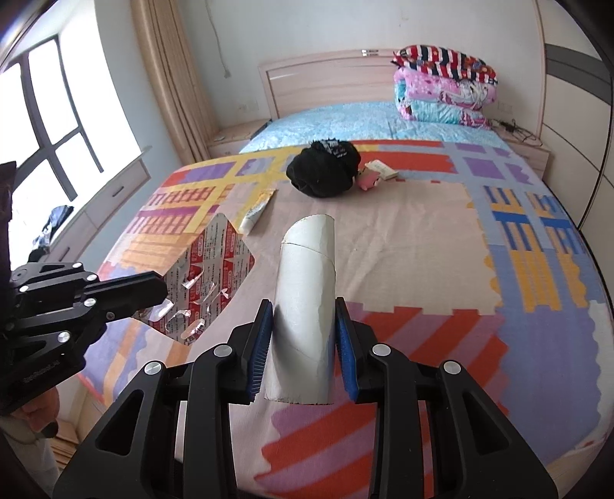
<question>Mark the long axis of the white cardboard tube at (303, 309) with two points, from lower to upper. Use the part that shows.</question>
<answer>(299, 404) and (308, 213)</answer>
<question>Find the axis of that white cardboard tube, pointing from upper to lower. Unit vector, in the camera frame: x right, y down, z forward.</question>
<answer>(-0.04, 0.86, -0.51)</answer>
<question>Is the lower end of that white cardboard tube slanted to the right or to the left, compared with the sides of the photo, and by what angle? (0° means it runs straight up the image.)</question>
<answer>left by 3 deg</answer>
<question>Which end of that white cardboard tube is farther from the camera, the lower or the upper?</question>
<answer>upper</answer>
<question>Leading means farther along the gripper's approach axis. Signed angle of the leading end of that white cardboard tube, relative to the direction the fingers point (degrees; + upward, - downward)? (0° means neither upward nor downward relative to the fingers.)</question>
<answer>45</answer>
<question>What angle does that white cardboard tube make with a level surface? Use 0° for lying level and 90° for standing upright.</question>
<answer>10 deg</answer>
